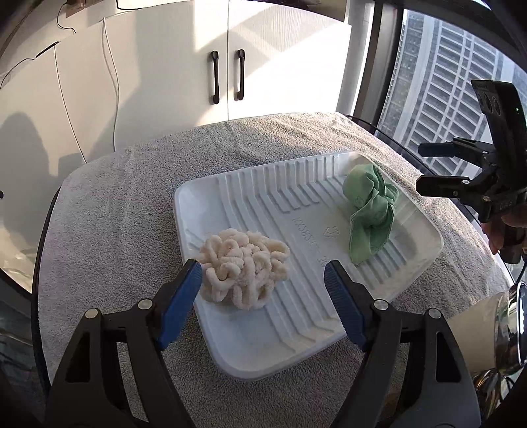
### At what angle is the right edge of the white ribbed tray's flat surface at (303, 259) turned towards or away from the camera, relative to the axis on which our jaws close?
Away by 3°.

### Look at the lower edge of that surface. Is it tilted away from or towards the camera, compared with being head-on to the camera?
Towards.

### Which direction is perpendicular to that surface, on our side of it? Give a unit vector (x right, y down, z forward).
(0.07, -0.66, -0.75)

